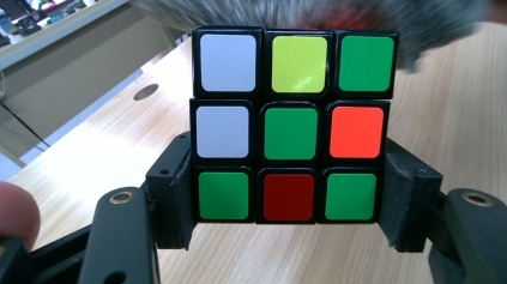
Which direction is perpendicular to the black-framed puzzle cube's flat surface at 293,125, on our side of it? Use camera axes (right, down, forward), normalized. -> (0.01, 0.17, -0.99)
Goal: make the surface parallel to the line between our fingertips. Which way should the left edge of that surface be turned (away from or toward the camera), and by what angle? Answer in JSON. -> {"turn": "none", "degrees": 0}
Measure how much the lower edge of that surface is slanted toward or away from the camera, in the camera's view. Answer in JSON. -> {"direction": "away", "degrees": 6}
